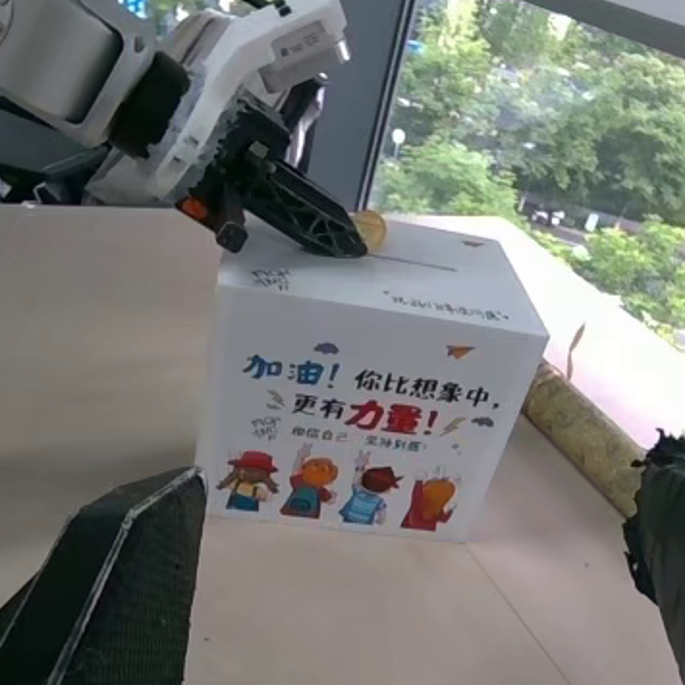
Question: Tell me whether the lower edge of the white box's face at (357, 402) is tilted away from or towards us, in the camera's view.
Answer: Away from us.

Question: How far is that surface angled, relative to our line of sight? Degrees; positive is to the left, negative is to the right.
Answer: -5

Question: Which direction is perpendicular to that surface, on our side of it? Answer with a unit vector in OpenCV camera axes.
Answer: x=0.05, y=0.41, z=-0.91

